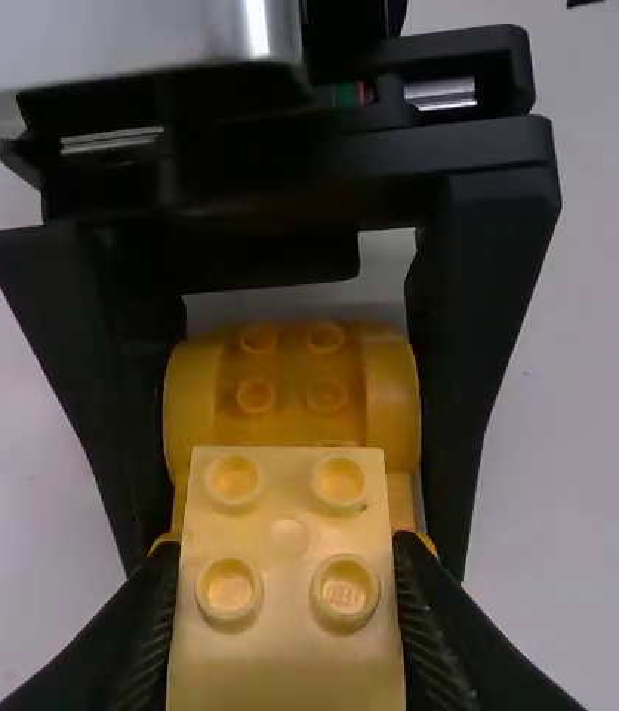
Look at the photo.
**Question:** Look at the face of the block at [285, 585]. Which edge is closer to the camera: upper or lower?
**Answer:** lower

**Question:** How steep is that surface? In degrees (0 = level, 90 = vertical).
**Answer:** 1 degree

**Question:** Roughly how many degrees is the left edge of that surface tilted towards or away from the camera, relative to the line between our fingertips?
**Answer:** away by 1 degree

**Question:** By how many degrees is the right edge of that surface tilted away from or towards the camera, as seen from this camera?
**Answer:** towards by 2 degrees

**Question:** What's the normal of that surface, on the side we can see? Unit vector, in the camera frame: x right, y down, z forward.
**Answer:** x=0.01, y=-0.55, z=-0.83

